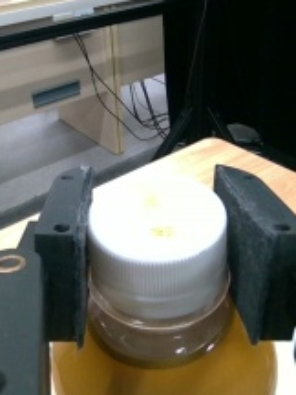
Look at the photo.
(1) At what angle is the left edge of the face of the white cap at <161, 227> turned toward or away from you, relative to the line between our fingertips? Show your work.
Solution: Normal (right, down, forward): [0.02, -0.81, -0.59]
Line between the fingertips: [1.00, 0.00, 0.09]
Result: 2 degrees away.
